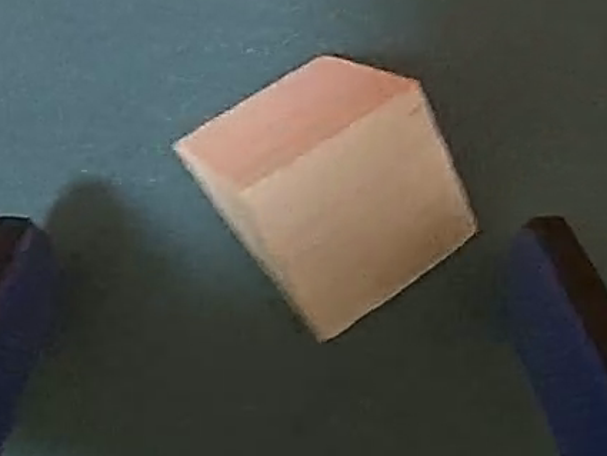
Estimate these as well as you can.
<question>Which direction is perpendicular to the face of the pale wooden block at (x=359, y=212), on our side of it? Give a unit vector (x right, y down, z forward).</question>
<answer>(0.46, 0.42, -0.78)</answer>
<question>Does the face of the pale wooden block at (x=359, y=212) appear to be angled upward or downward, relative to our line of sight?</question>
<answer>Down</answer>
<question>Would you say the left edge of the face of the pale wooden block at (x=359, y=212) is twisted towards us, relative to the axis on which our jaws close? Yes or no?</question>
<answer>Yes</answer>
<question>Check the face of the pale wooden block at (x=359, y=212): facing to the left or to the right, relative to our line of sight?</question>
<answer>Right</answer>
